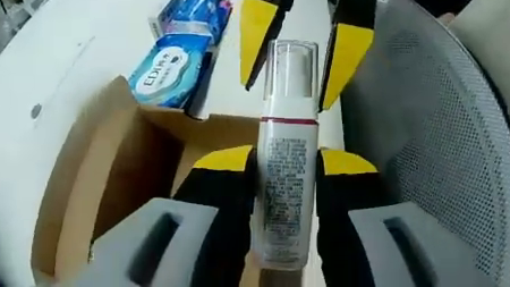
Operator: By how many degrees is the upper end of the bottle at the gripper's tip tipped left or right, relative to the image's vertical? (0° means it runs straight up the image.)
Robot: right by 4°
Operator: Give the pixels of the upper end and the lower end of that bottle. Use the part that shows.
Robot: (292, 41) and (278, 269)
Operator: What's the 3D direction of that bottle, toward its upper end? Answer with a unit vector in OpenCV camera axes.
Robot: x=0.09, y=-1.00, z=0.03
